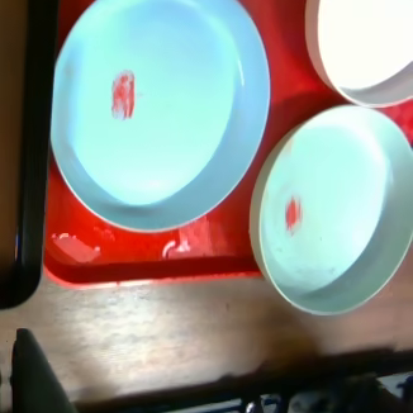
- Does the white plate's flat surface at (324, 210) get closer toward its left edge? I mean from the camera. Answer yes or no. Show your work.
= Normal (right, down, forward): [0.65, 0.14, -0.75]
Result: yes
